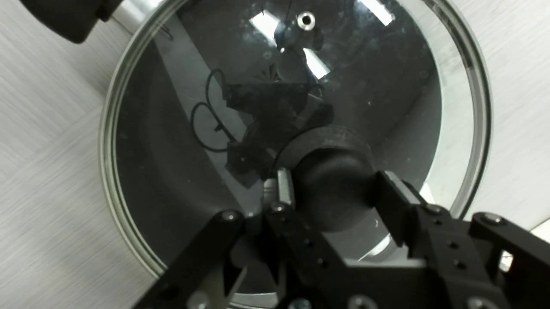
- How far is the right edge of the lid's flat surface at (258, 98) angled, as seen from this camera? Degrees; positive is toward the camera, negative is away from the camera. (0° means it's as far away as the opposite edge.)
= -6
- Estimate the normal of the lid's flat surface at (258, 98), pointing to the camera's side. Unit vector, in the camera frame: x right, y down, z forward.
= (0.15, 0.26, -0.95)
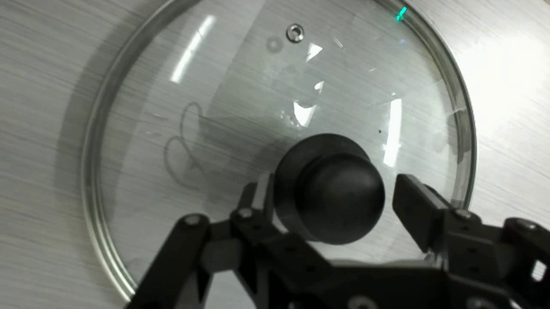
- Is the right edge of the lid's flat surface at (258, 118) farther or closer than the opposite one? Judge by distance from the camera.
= Farther.
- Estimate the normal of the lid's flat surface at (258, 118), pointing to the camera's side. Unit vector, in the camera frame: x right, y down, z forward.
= (0.22, 0.18, -0.96)
